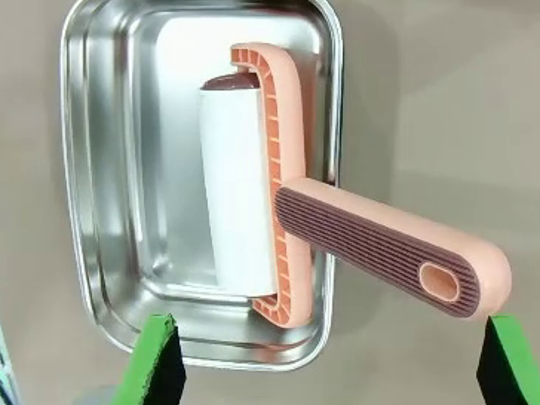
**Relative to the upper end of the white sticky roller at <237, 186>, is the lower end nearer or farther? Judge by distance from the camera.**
Farther

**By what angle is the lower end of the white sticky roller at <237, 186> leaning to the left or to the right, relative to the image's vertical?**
4° right

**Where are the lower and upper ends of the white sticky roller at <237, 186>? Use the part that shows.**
<246, 297> and <231, 74>

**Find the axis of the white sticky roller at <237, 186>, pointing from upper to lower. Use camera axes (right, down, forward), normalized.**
[0.05, 0.96, 0.27]

